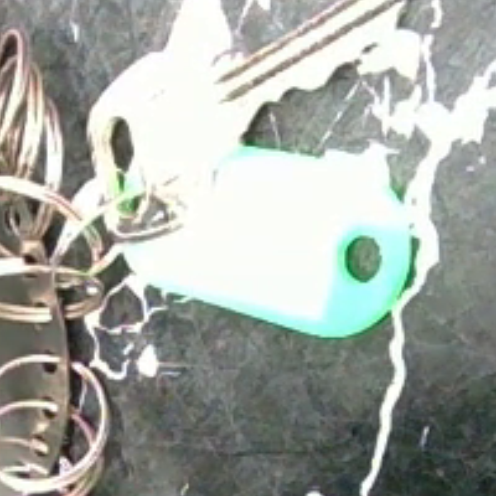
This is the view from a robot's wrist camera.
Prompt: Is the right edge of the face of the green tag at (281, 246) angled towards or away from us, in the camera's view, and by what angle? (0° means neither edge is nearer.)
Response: 34° towards.

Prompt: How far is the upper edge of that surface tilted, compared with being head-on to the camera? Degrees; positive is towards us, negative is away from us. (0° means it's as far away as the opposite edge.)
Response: -1

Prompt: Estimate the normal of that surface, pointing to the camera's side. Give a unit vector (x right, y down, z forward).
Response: x=-0.58, y=-0.02, z=-0.81

